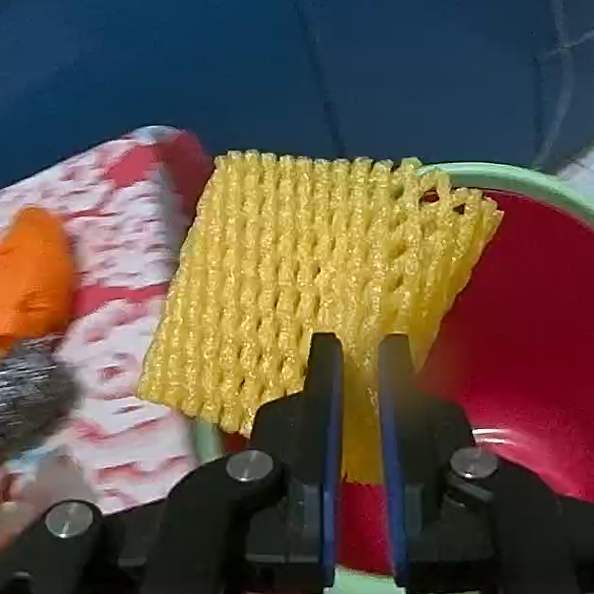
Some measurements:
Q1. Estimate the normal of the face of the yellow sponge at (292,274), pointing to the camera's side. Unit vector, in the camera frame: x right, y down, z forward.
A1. [-0.40, -0.32, -0.86]

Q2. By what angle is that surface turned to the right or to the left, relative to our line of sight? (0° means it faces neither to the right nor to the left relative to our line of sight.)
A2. To the left by 26 deg

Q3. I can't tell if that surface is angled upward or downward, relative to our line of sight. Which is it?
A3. Upward

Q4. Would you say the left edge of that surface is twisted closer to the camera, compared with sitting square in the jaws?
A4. No

